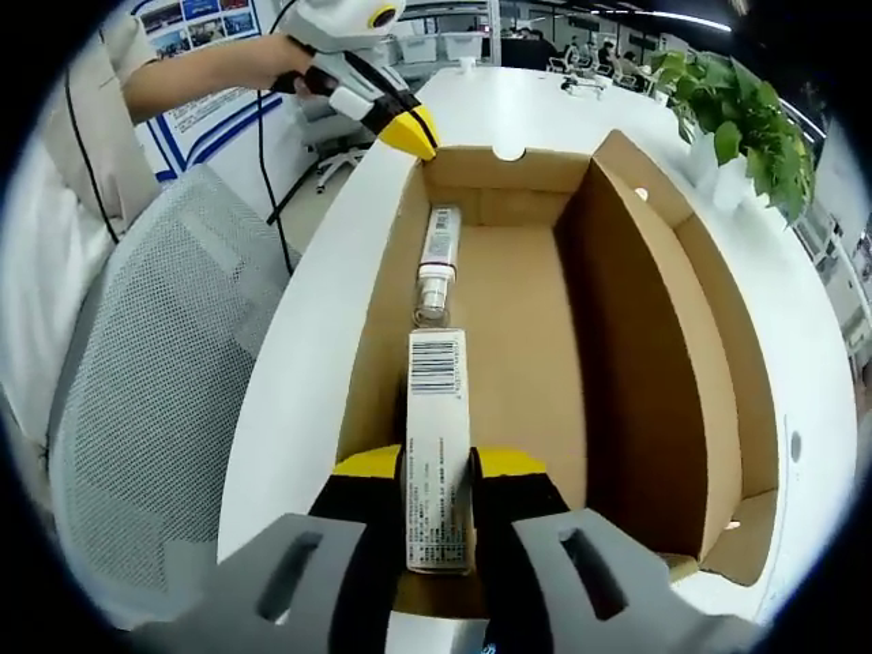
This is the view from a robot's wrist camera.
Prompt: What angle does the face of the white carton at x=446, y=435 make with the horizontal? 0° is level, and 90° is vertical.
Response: 3°

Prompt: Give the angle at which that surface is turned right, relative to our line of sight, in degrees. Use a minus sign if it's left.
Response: -2

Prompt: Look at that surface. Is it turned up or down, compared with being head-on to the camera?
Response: up

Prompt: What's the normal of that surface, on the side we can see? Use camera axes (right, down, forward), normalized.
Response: [-0.06, -0.55, -0.83]

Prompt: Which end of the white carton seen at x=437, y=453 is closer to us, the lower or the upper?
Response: lower

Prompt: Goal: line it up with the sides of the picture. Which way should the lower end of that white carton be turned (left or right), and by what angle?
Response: turn it right by 1°

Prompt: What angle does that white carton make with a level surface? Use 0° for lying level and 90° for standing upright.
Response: 3°

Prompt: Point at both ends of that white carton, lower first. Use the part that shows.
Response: x=434, y=573 and x=440, y=330

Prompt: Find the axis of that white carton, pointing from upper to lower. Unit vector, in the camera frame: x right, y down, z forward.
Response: [-0.03, 0.83, -0.55]

